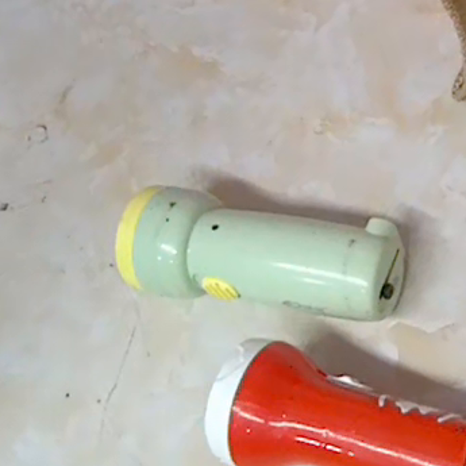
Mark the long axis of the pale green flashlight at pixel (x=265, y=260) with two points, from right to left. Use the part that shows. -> (x=403, y=283) and (x=116, y=235)
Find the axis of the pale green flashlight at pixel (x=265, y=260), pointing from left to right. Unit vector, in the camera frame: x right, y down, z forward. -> [0.85, 0.14, -0.51]
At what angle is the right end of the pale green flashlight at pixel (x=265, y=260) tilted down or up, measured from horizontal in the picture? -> Down by 10 degrees
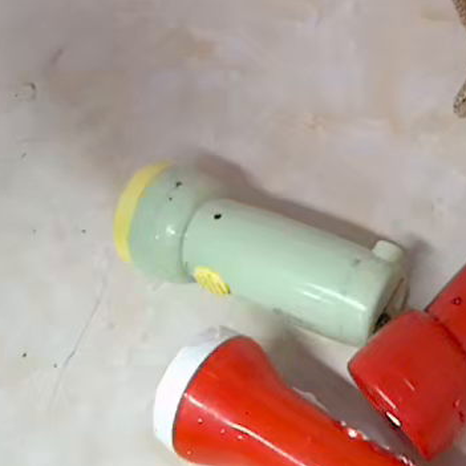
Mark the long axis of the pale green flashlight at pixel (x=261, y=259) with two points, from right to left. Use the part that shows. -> (x=398, y=310) and (x=117, y=205)
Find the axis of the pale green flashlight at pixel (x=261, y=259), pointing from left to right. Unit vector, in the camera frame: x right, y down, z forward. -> [0.83, 0.29, -0.47]
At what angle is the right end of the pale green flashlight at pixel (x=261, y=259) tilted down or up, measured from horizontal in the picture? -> Down by 21 degrees
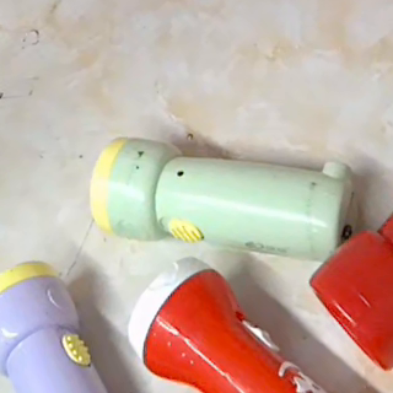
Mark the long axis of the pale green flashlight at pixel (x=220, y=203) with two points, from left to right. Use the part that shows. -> (x=91, y=180) and (x=349, y=227)
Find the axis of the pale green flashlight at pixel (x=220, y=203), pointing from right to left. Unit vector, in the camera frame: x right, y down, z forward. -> [-0.90, -0.15, 0.41]
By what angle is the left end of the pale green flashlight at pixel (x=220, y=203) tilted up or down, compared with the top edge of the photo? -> Up by 10 degrees
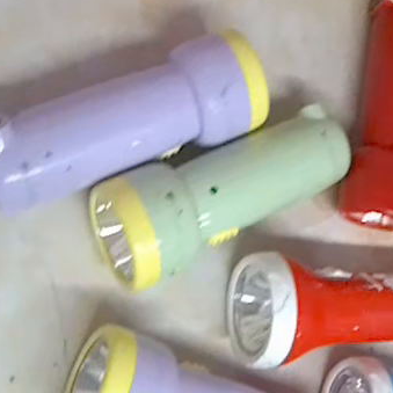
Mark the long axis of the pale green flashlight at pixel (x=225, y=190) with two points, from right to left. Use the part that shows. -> (x=343, y=130) and (x=101, y=253)
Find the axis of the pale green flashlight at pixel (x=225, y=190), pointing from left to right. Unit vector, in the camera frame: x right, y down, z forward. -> [0.80, -0.38, 0.46]
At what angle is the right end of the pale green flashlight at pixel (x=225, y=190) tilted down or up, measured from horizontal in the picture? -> Up by 27 degrees
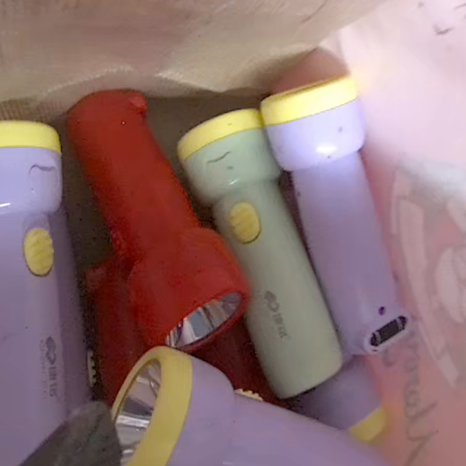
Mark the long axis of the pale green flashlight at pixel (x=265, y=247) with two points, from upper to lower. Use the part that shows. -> (x=217, y=115) and (x=315, y=387)
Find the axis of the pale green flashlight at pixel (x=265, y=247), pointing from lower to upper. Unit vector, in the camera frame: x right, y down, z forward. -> [-0.36, -0.93, 0.07]
